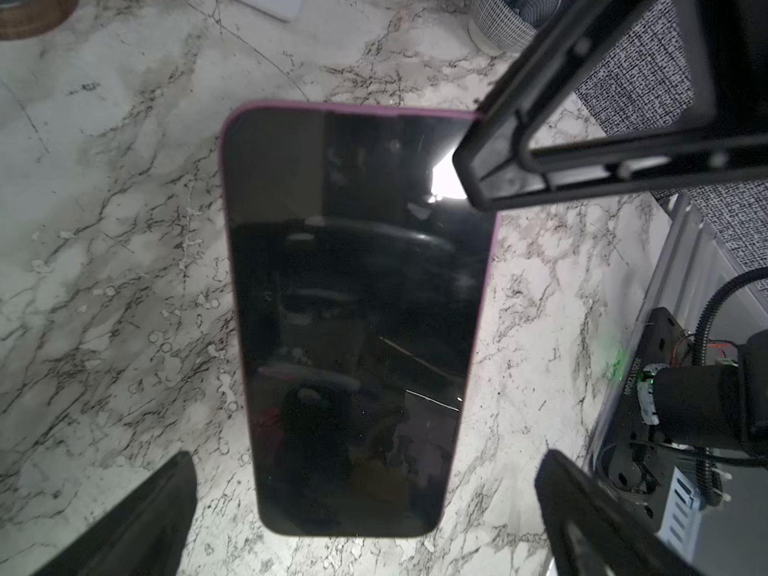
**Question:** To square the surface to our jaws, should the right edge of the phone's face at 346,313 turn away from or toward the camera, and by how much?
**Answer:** 0 deg

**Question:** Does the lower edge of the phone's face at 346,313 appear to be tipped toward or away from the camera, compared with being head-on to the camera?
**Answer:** away

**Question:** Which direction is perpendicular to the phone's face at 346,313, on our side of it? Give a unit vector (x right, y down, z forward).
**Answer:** [0.06, 0.40, -0.92]

